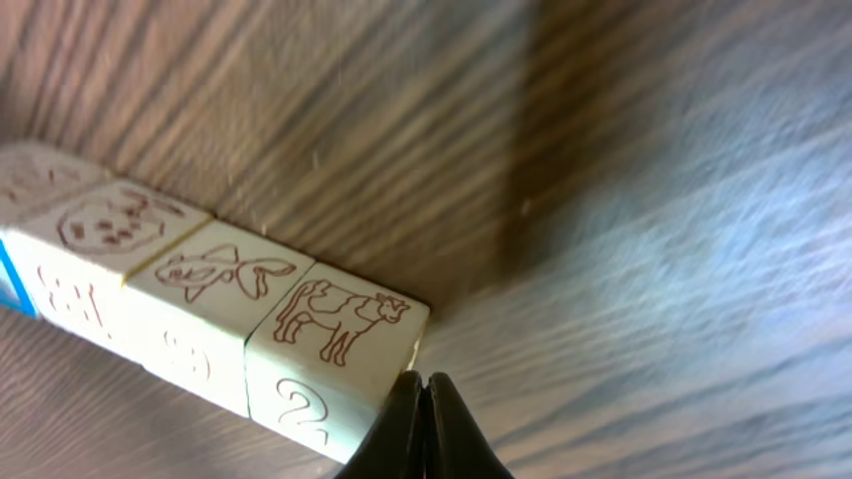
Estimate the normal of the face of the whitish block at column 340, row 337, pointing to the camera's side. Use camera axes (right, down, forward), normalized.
(0.19, -0.72, -0.67)
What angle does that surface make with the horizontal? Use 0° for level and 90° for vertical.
83°
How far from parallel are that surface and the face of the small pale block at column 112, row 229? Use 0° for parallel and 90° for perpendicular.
0°
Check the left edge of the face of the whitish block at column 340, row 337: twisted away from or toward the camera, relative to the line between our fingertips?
toward the camera
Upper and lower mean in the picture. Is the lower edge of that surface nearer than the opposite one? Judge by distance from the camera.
yes
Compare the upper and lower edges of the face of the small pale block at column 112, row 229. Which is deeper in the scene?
the upper edge
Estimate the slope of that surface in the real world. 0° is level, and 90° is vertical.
83°
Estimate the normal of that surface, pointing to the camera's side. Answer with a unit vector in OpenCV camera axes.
(0.19, -0.72, -0.66)
